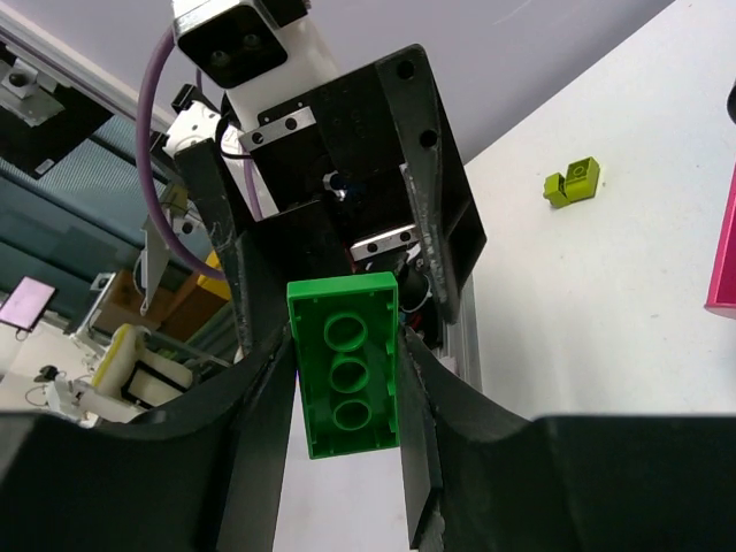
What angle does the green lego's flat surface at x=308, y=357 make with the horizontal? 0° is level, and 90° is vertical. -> 84°
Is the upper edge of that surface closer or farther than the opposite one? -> Closer
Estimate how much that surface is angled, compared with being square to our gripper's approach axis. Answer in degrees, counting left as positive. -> -6
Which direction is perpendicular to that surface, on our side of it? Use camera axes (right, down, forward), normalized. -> (0.10, 0.44, -0.89)
